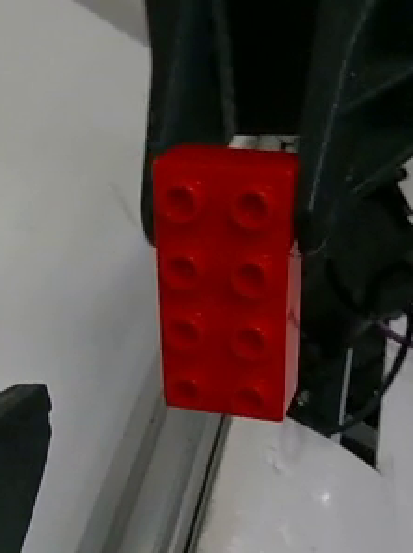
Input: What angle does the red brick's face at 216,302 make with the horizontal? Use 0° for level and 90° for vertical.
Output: 71°
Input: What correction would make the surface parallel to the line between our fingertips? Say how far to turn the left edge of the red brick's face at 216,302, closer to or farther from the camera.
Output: Turn it closer to the camera by 7°
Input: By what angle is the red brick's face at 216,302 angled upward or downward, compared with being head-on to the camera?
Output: Down by 21°
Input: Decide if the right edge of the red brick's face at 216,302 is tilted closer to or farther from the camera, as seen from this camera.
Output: Closer
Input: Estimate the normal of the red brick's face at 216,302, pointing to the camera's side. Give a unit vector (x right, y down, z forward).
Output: x=-0.22, y=0.32, z=-0.92
